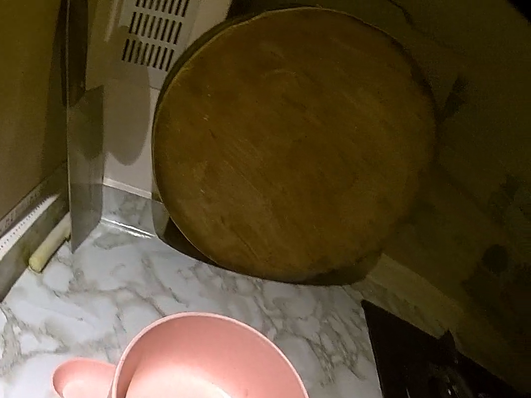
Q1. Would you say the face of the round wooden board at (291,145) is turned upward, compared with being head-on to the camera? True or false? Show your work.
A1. Normal (right, down, forward): x=0.25, y=0.53, z=-0.81
Result: False

